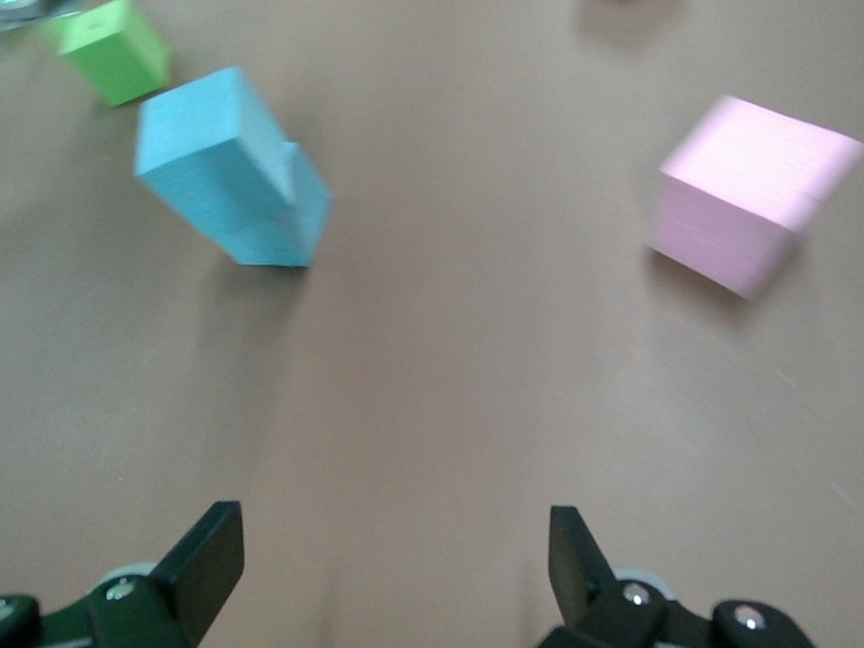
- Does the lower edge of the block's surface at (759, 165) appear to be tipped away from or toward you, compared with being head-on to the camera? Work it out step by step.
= Normal (right, down, forward): (-0.25, -0.45, -0.86)
Result: Toward
